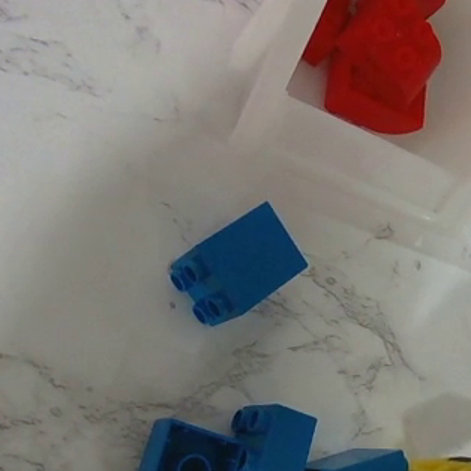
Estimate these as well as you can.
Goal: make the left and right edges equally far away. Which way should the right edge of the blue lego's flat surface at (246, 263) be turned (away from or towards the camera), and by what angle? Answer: Turn it 25 deg towards the camera.
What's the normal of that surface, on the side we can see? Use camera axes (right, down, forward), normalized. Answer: [0.40, -0.26, -0.88]
